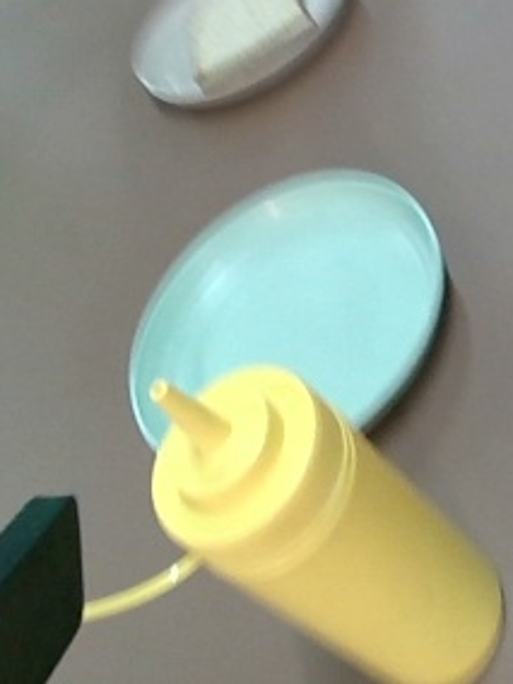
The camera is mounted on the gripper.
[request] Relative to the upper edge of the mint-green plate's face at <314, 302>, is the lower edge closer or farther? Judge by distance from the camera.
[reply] closer
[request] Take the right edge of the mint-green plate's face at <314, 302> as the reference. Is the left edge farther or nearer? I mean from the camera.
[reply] farther
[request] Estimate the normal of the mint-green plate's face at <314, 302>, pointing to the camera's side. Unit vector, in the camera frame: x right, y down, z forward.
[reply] x=-0.53, y=-0.52, z=-0.67
